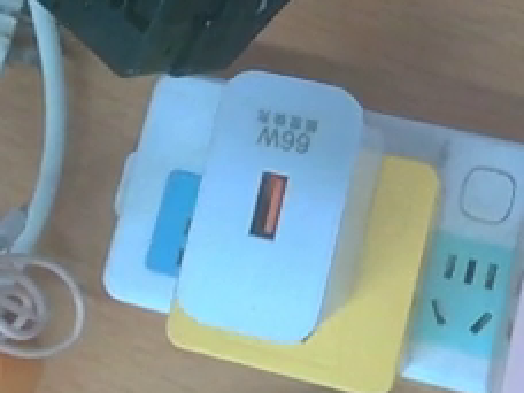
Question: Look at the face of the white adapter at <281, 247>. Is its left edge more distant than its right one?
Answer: yes

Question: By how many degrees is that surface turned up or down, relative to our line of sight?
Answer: 10 deg up

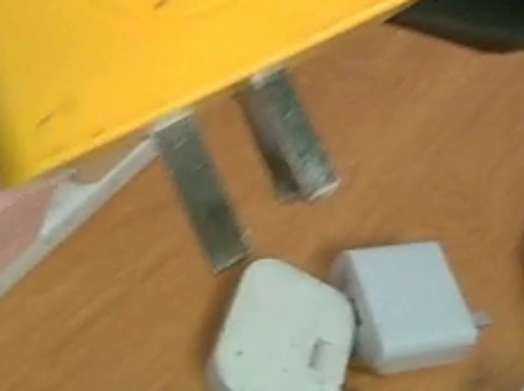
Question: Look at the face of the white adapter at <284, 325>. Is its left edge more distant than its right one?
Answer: no

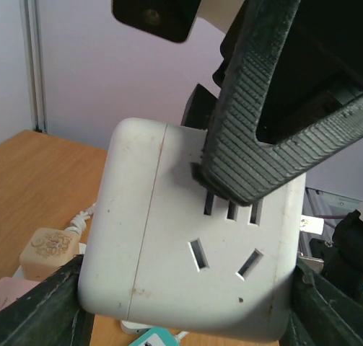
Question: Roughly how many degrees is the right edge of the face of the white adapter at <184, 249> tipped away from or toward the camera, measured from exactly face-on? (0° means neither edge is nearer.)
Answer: 3 deg away

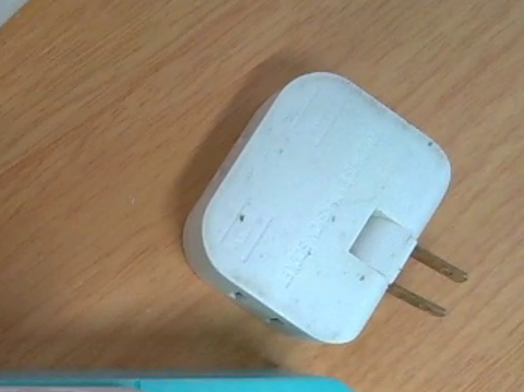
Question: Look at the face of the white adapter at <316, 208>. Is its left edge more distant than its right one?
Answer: no

